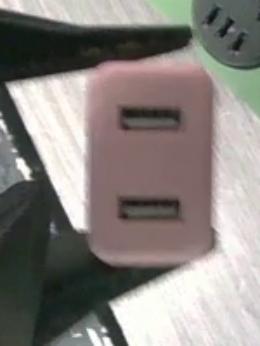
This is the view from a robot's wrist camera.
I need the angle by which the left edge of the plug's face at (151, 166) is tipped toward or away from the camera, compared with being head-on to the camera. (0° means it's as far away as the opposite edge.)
0 deg
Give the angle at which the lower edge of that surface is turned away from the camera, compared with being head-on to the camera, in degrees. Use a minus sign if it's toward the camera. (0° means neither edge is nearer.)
7
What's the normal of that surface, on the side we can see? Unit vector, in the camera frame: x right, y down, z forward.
(-0.03, 0.12, -0.99)
